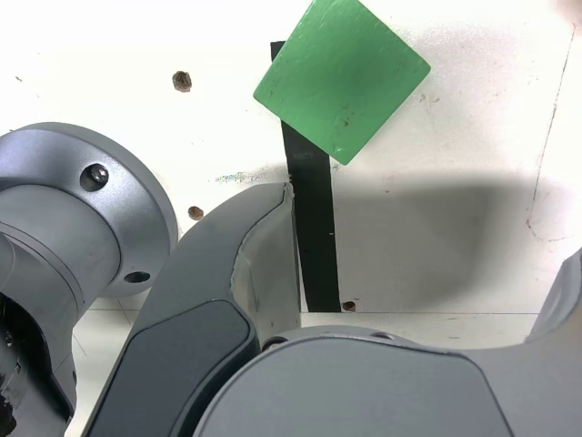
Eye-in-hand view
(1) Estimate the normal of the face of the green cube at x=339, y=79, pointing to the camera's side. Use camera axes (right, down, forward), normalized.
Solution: [-0.12, 0.51, -0.85]
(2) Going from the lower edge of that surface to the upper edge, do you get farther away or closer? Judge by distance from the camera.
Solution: Closer
